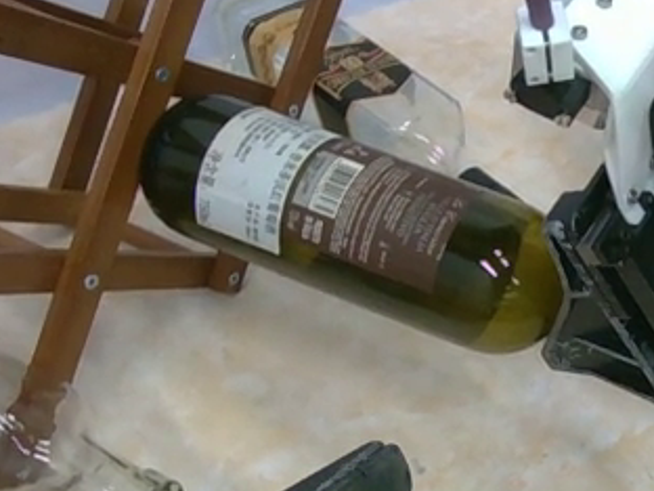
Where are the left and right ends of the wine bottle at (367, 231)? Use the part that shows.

(149, 138) and (557, 313)

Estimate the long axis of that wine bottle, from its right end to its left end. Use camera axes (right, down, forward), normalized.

x=-0.78, y=-0.35, z=0.52

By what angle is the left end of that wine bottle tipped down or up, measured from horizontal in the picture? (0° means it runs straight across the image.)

23 degrees up

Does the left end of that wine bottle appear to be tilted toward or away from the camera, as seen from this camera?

away from the camera

